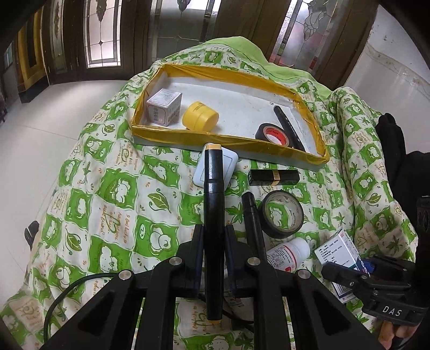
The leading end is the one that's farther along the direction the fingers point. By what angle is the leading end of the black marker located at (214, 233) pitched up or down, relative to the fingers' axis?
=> up by 63°
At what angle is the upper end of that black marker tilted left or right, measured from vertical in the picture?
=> left by 1°
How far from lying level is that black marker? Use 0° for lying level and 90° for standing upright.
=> 16°
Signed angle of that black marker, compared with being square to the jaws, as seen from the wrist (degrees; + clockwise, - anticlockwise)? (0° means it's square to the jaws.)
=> -1
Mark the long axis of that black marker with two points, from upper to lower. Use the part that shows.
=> (213, 143) and (214, 322)
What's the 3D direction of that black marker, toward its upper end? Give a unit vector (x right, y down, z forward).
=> [-0.01, -0.97, 0.26]
